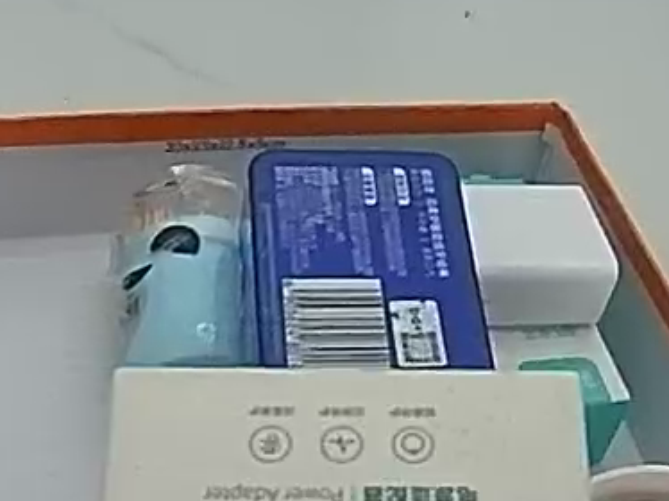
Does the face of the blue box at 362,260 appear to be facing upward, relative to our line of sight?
Yep
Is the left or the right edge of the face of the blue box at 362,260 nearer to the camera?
Left
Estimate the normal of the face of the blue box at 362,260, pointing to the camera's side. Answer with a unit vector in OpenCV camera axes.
x=0.11, y=-0.63, z=-0.77
